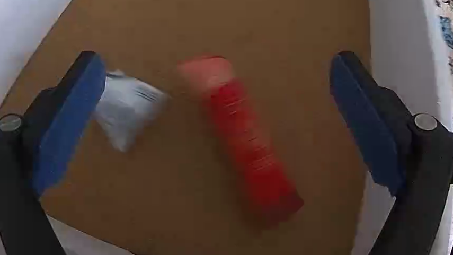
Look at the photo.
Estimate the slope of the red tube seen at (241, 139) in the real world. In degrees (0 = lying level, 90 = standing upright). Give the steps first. Ends: upper (202, 54); lower (282, 221)
Axis, lower to upper (right, down, forward): [-0.40, -0.90, 0.20]
Up: [0.19, -0.30, -0.94]
Result: 0°
